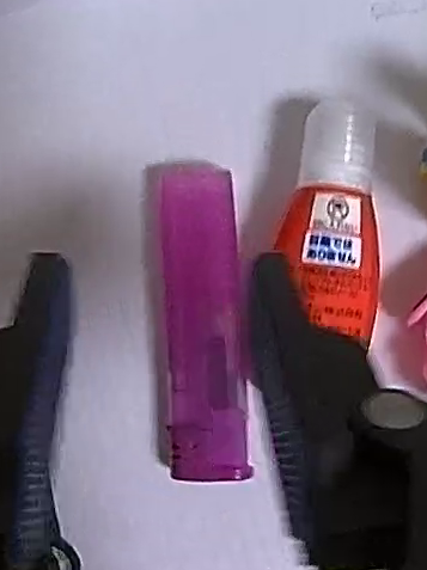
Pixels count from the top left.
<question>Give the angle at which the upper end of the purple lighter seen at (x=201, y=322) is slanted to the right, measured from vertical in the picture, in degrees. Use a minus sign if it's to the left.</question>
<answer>-2</answer>
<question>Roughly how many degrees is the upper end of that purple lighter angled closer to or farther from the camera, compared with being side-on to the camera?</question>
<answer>farther by 4°</answer>
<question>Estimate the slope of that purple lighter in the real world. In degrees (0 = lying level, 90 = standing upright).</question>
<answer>1°</answer>
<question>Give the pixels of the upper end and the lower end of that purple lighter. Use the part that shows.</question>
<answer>(x=194, y=161) and (x=208, y=483)</answer>
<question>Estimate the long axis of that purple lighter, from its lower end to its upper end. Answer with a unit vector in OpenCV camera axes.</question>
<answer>(-0.05, -0.99, 0.12)</answer>
